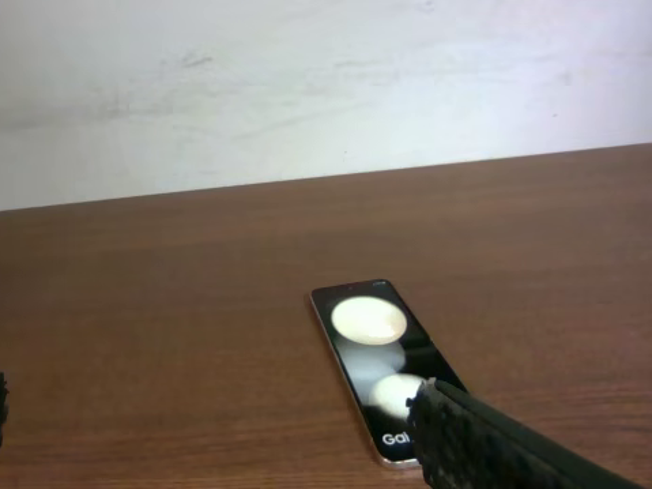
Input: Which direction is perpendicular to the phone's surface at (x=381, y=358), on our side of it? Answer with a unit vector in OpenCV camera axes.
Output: x=-0.02, y=-0.86, z=-0.51
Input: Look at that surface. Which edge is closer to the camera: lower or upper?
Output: Lower.
